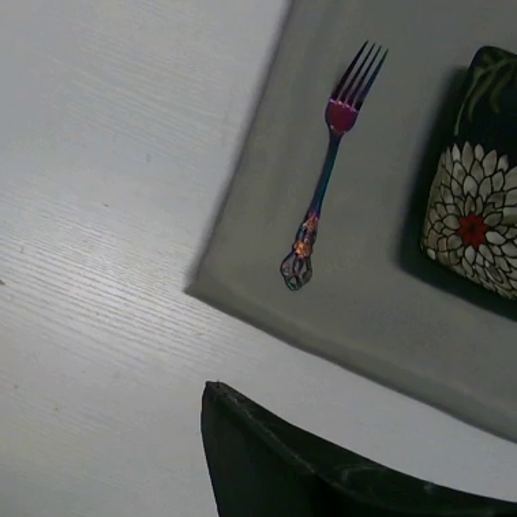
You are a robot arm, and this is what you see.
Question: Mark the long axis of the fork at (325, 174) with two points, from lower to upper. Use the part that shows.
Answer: (290, 289) and (365, 41)

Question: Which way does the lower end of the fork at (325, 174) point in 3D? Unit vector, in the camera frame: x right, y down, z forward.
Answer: x=-0.26, y=0.92, z=-0.31

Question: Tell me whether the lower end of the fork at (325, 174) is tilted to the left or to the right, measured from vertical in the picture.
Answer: To the left

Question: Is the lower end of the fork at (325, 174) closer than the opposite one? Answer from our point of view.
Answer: Yes

